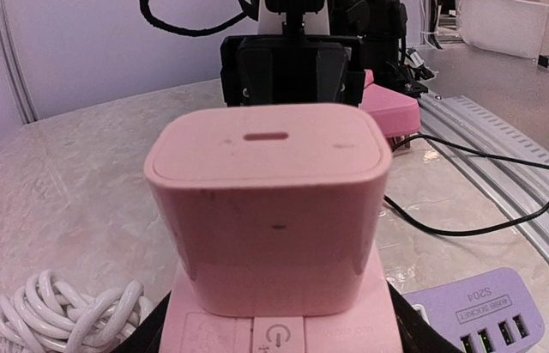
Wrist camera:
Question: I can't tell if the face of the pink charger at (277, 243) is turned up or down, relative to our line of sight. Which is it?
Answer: Down

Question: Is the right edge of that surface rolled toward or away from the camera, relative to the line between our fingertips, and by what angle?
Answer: 1° toward the camera

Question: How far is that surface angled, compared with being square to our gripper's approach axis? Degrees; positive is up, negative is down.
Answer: -4

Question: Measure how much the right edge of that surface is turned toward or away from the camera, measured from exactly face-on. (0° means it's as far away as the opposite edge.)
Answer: 1° toward the camera

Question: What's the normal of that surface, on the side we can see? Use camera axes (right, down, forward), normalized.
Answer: (-0.01, 0.58, -0.82)

